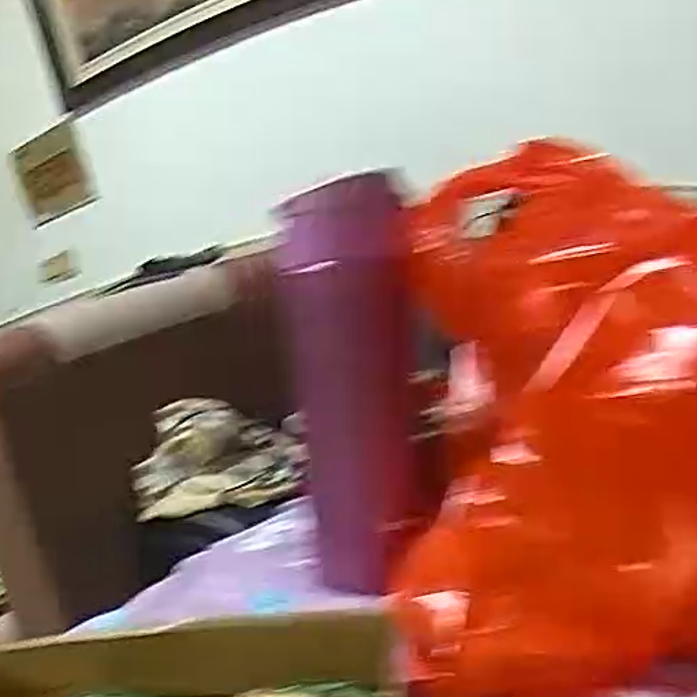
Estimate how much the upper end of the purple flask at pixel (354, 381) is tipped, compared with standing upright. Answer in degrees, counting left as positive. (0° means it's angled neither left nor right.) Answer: -7
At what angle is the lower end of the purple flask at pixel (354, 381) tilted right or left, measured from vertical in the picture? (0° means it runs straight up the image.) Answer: 4 degrees right
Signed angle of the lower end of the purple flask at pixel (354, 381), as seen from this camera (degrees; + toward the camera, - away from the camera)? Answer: -4
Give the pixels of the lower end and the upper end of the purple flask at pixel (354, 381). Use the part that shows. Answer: (368, 594) and (336, 174)
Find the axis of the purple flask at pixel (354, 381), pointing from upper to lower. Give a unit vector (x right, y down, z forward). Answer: x=0.07, y=1.00, z=0.03
